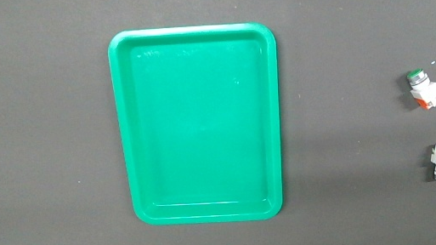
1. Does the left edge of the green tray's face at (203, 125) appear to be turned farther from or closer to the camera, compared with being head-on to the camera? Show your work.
Normal (right, down, forward): x=-0.12, y=0.19, z=-0.97
Result: farther from the camera
